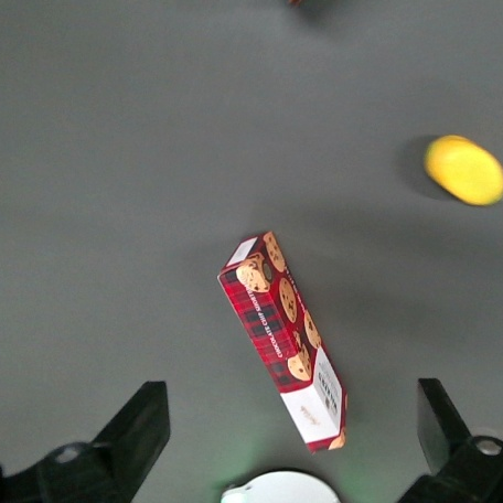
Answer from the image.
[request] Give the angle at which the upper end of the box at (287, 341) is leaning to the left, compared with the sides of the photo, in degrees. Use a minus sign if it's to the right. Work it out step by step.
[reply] Ends: upper (240, 242); lower (338, 448)
Result: 25
